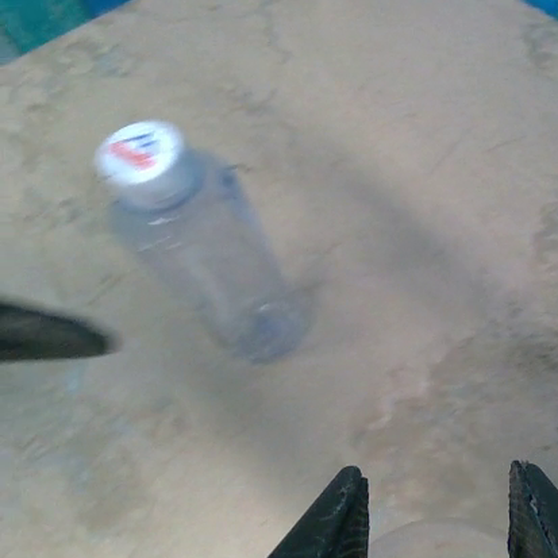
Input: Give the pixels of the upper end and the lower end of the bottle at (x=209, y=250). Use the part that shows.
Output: (x=123, y=128) and (x=284, y=355)
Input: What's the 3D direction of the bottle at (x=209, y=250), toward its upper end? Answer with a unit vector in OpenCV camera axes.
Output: [-0.29, -0.53, -0.80]
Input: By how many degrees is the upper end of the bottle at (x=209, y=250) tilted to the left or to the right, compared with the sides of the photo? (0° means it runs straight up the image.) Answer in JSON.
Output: {"direction": "left", "degrees": 35}
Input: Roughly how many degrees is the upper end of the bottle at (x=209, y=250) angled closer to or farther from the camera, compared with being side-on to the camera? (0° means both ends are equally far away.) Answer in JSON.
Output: {"direction": "closer", "degrees": 50}
